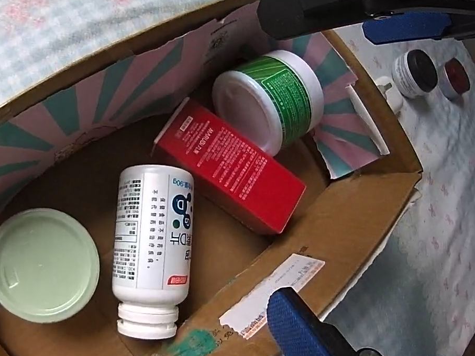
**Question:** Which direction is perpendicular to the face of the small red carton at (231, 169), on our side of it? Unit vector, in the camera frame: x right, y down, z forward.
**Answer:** [0.34, -0.17, -0.93]

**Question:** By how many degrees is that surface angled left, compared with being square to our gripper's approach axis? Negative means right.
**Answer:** -1

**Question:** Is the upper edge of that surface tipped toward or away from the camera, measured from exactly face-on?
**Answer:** away

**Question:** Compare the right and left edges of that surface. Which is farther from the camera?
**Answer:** right

